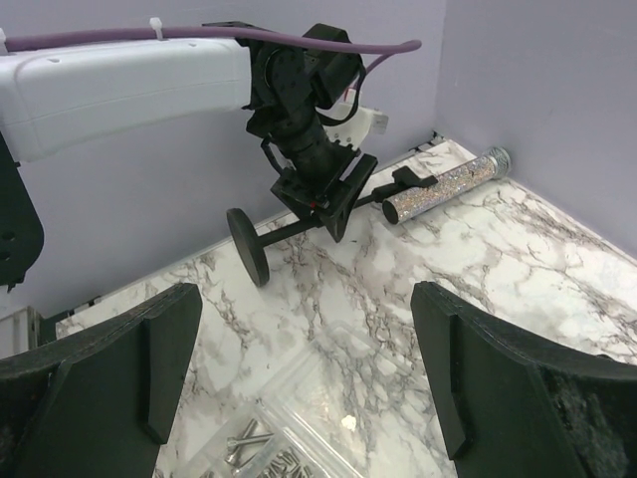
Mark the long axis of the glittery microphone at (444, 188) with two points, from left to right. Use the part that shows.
(385, 216) and (509, 157)
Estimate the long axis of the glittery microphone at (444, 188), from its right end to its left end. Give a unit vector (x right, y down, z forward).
[-0.86, 0.40, -0.32]
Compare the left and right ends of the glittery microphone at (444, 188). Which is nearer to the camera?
Left.
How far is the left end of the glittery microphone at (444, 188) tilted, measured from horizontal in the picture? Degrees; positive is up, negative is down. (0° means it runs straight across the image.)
-25
